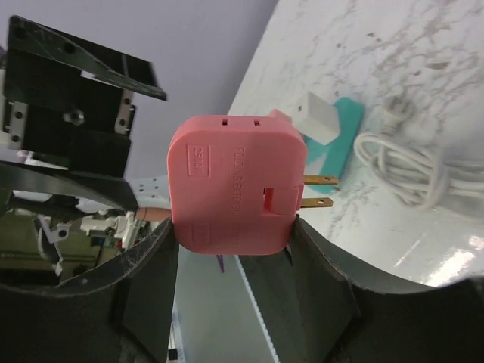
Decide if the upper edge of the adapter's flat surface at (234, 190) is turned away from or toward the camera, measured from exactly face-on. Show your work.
Normal (right, down, forward): [0.03, 0.53, -0.84]
Result: toward the camera
